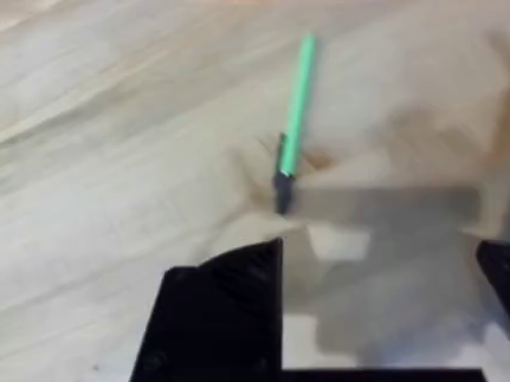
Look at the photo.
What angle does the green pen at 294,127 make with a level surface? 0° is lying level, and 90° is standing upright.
1 degree
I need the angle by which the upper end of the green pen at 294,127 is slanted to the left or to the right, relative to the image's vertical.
10 degrees to the right
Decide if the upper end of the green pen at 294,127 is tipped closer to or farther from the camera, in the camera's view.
farther from the camera
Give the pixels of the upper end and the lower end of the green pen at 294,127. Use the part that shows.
311,33 and 278,213
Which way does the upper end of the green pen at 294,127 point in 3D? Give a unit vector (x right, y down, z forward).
x=0.18, y=-0.98, z=0.09
